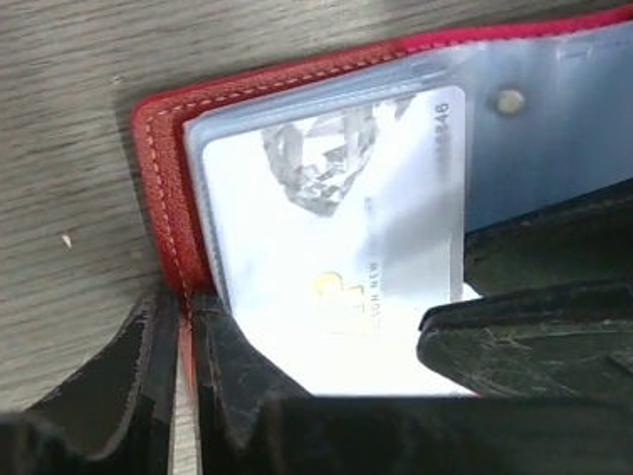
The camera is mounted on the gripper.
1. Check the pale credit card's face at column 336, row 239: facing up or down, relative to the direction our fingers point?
Up
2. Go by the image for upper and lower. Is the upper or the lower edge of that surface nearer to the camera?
Upper
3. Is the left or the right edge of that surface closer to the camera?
Left
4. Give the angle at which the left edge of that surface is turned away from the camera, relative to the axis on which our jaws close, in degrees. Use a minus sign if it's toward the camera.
-8
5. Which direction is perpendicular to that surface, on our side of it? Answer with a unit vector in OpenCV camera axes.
(0.30, 0.43, -0.85)
